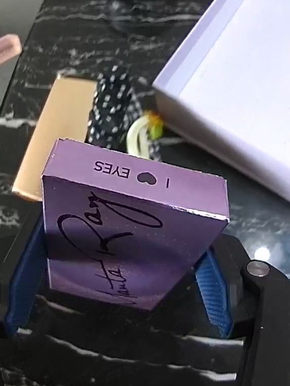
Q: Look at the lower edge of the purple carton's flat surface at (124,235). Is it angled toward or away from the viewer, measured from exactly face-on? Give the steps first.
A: Normal (right, down, forward): x=-0.13, y=0.73, z=-0.67
Result: away
